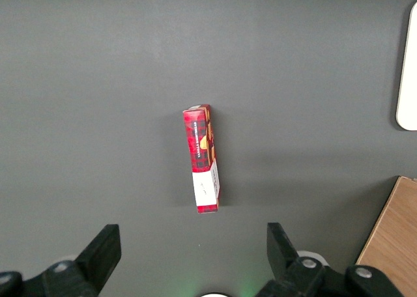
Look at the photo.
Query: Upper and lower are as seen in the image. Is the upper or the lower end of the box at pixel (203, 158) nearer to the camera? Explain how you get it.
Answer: Ends: lower (210, 212); upper (195, 105)
Axis, upper to lower (right, down, forward): (0.13, 0.96, 0.24)
Result: The upper end
